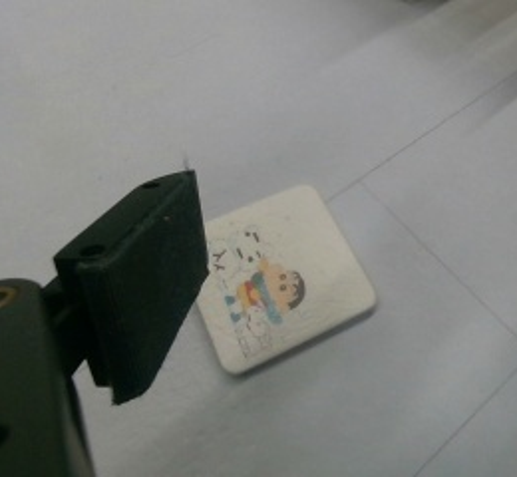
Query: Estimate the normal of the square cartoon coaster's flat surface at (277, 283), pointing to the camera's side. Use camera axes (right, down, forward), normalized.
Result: [-0.11, -0.45, -0.88]
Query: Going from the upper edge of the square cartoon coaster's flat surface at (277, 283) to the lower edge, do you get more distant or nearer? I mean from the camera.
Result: nearer
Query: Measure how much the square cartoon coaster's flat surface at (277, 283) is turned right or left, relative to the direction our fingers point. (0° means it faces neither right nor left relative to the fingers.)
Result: right by 4°
